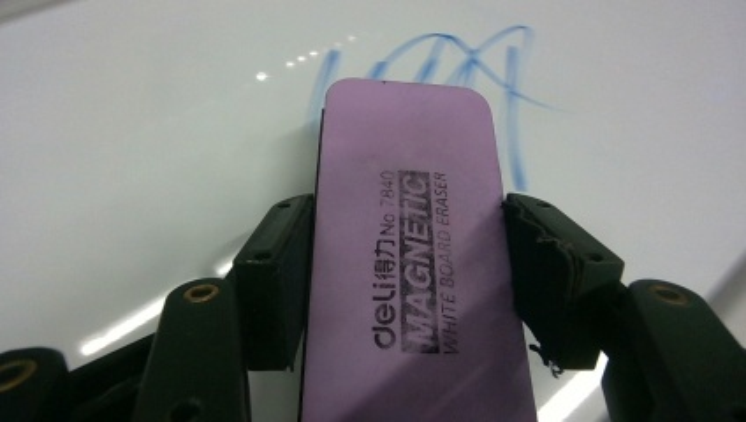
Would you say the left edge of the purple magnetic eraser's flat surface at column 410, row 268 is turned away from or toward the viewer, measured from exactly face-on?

Toward.

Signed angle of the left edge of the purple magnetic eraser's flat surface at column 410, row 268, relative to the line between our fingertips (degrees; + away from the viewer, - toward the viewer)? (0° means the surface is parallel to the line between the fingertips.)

-6

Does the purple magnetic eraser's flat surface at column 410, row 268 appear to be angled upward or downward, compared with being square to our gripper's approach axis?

Up.

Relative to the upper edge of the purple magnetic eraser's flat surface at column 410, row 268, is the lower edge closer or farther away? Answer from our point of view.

Closer.

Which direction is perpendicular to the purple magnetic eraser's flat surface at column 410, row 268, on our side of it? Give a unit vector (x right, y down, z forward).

(0.10, -0.41, -0.91)

